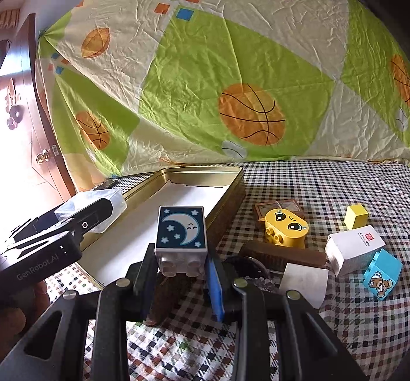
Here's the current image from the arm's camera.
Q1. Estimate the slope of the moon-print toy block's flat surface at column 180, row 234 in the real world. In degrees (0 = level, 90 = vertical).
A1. 21°

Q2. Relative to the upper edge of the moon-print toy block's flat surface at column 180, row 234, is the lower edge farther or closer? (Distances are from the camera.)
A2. Closer

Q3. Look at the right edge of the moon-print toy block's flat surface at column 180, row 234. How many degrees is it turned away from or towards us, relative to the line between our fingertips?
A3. Towards by 1°

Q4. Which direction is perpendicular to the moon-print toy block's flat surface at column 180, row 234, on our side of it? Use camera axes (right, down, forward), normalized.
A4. [0.09, -0.75, -0.65]

